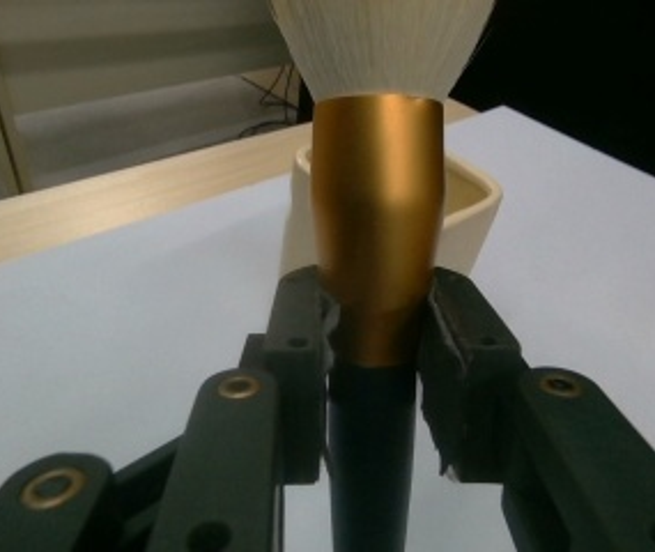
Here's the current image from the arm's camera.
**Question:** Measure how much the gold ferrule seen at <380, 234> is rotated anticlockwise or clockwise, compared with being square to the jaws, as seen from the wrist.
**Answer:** 0 degrees

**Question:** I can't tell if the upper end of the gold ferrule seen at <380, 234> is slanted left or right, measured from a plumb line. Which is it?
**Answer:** left

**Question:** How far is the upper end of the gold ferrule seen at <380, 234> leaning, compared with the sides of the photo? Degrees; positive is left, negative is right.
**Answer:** 0

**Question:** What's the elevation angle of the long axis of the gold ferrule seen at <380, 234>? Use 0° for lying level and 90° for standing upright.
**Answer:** 53 degrees

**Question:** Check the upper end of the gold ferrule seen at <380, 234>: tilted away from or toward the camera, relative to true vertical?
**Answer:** away

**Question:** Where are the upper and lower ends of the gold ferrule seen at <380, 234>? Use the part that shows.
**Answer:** <381, 95> and <380, 367>

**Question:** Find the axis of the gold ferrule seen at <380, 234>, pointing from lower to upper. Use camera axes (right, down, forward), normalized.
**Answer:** (-0.01, -0.99, -0.10)

